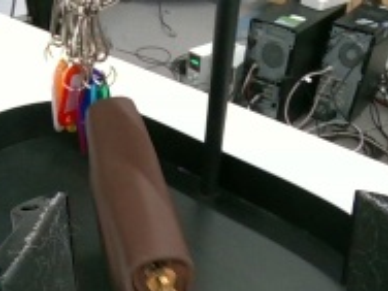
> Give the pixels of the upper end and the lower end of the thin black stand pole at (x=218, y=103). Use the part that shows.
(x=228, y=0) and (x=208, y=195)
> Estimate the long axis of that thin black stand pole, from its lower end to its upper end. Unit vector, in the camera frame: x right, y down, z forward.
(0.05, -0.84, -0.54)
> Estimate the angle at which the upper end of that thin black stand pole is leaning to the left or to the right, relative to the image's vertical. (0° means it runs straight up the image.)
to the right by 6°
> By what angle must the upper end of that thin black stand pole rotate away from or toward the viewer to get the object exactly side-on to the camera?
turn it away from the viewer by 29°
